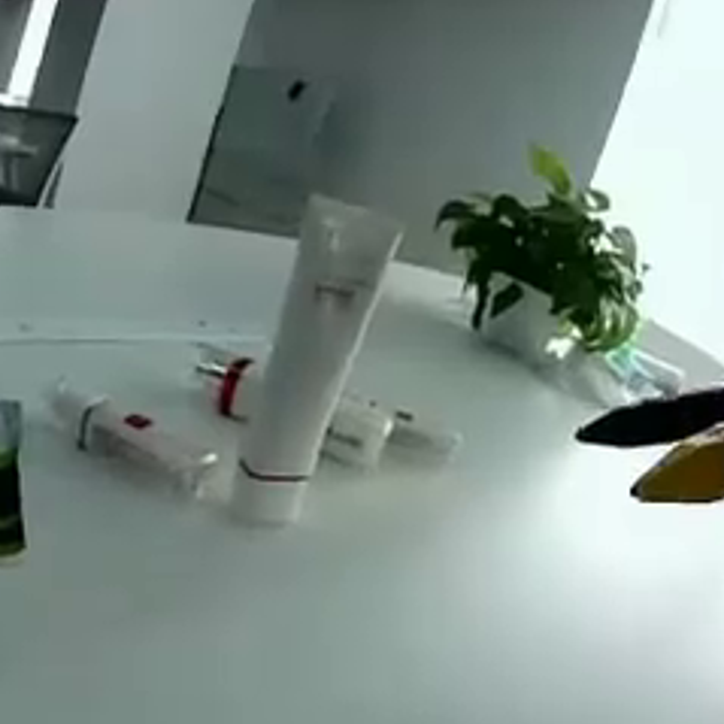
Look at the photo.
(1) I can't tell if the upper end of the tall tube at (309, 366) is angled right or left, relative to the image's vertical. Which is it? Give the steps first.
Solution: Ends: upper (362, 207); lower (255, 526)
Result: right
